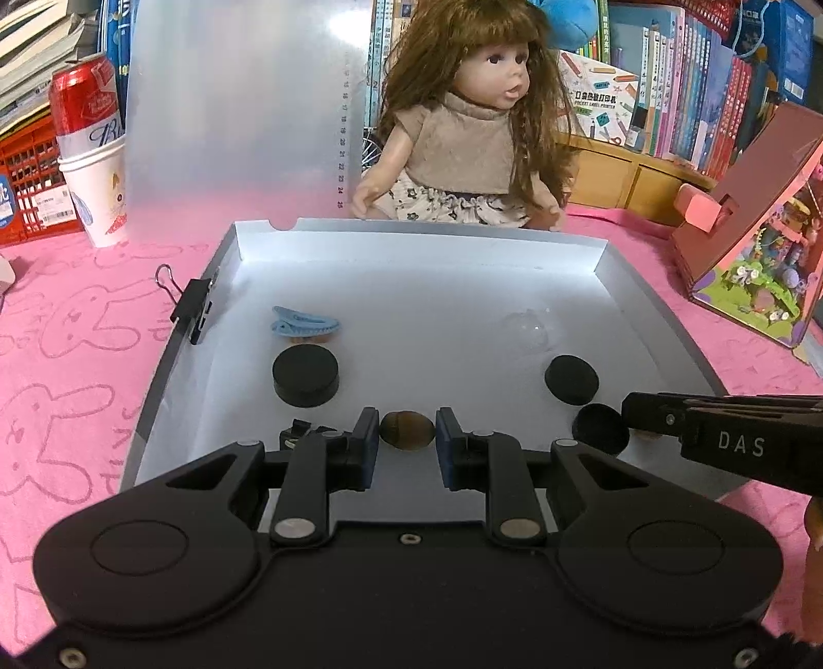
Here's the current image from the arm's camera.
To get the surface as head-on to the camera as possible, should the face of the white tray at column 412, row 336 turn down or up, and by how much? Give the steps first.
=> Normal (right, down, forward): (0.13, -0.70, -0.70)
Result: turn it down by 44°
